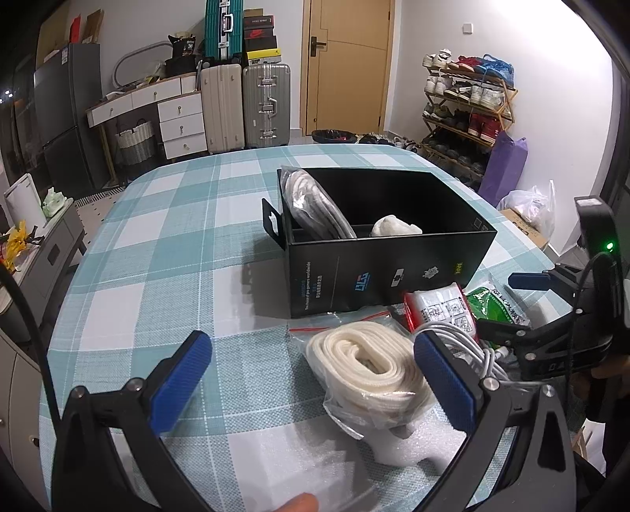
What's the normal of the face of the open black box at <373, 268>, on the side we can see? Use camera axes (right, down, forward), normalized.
(0.19, 0.65, -0.74)
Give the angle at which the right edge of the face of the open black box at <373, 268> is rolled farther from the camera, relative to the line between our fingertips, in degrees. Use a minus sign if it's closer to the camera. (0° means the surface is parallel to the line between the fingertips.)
10
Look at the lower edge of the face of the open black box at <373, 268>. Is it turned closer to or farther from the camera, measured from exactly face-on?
Farther.
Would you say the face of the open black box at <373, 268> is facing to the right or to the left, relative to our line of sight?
Right.
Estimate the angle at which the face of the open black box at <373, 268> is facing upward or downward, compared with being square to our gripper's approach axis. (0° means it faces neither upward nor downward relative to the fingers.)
27 deg down.
